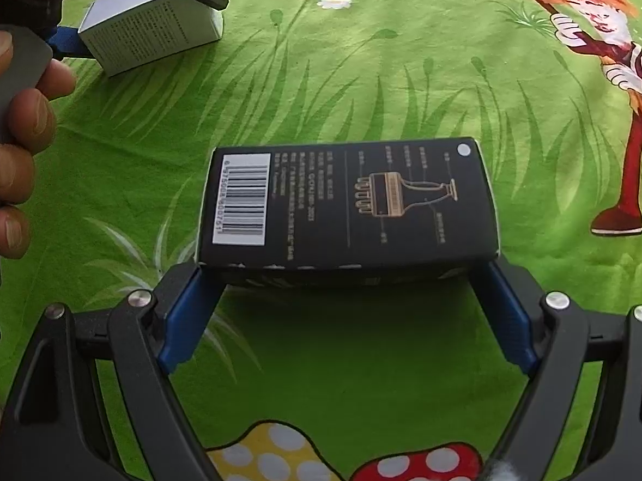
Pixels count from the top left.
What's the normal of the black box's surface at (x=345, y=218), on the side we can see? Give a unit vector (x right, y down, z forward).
[-0.09, -0.20, -0.98]
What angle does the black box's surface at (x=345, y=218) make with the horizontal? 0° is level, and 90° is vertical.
3 degrees
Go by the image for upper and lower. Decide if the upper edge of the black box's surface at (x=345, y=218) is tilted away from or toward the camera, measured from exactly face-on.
away
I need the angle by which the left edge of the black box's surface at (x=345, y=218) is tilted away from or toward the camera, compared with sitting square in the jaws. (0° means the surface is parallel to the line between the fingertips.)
away by 1 degree
